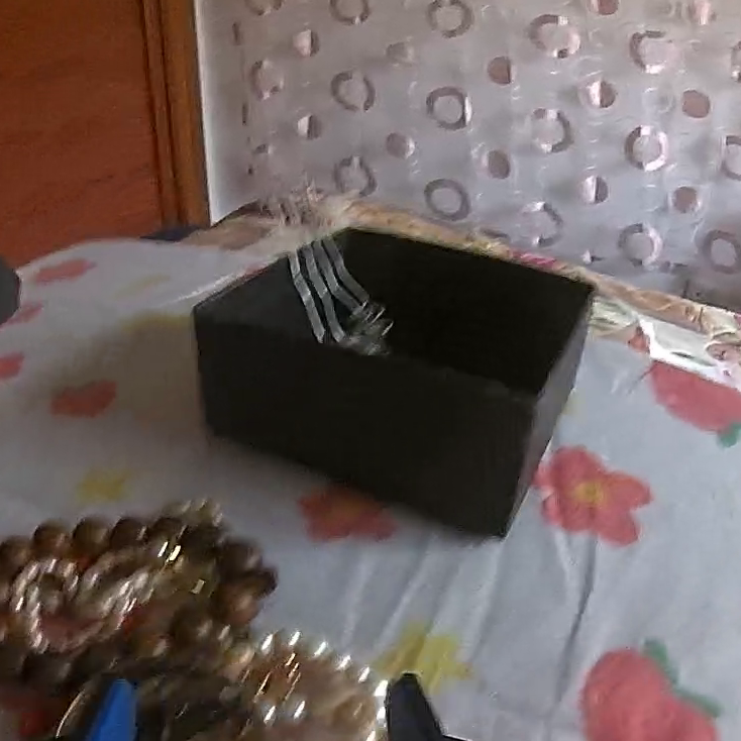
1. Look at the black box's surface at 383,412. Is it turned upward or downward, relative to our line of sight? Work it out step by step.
Normal (right, down, forward): x=-0.45, y=0.42, z=-0.79
Result: Downward.
